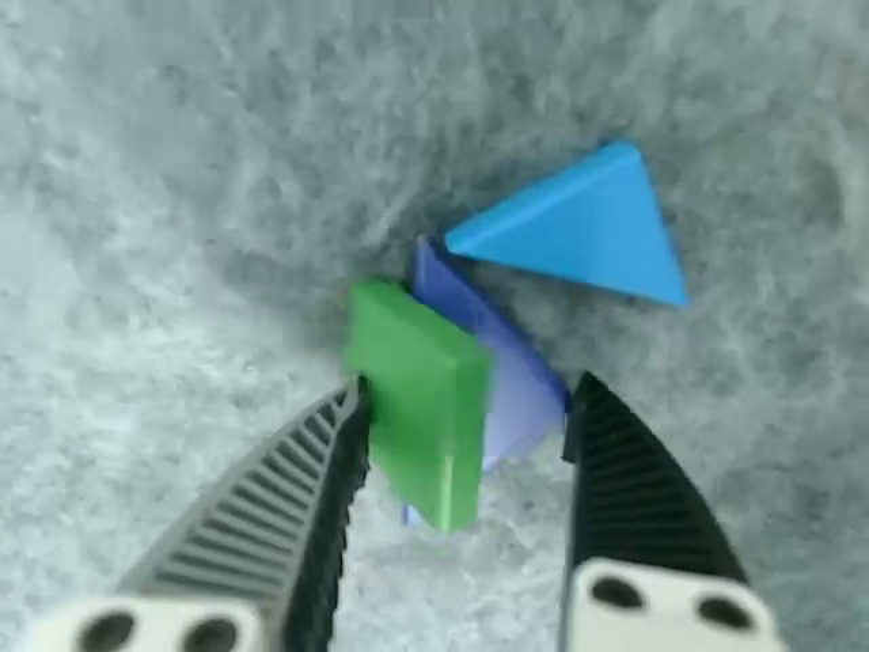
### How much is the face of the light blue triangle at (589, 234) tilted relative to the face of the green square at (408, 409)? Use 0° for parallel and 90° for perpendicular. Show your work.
Normal (right, down, forward): x=0.03, y=0.49, z=-0.87
Other normal: x=-0.78, y=0.24, z=-0.58
Result: 53 degrees

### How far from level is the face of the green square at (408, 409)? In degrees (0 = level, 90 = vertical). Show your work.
Normal (right, down, forward): x=-0.78, y=0.24, z=-0.58
Up: x=0.00, y=0.45, z=-0.89
Result: 51 degrees

